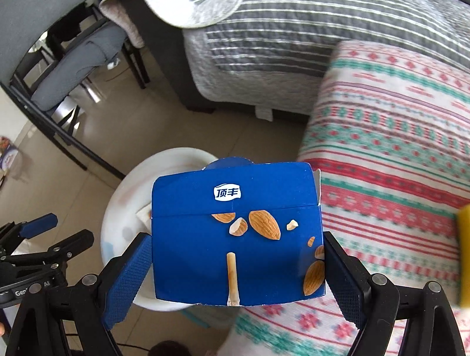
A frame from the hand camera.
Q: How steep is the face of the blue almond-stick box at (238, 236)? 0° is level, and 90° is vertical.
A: 13 degrees
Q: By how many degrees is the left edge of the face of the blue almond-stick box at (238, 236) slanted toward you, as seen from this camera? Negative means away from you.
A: -7
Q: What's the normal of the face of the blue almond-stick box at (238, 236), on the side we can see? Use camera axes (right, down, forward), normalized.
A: (-0.13, -0.32, -0.94)
